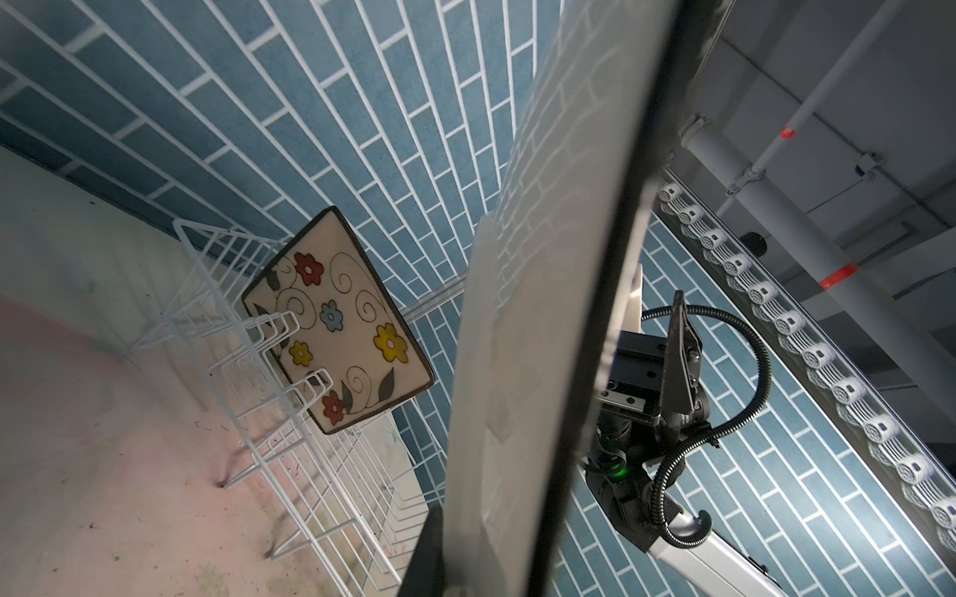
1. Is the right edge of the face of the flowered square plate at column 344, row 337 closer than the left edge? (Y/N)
Y
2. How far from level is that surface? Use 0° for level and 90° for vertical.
68°
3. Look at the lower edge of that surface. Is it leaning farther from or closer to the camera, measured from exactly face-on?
farther
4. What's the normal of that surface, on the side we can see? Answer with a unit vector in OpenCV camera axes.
(-0.28, 0.25, -0.93)
